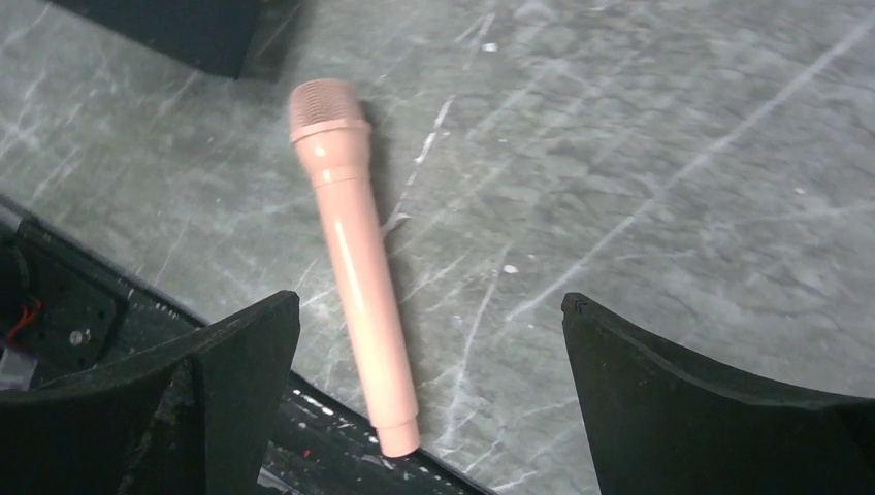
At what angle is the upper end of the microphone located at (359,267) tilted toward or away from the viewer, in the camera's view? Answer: 5 degrees toward the viewer
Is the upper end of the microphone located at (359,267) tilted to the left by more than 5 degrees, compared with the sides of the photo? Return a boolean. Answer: true
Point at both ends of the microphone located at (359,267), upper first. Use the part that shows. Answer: (316,80) and (404,455)
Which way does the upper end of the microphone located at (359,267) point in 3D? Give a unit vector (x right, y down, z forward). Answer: (-0.21, -0.97, -0.07)
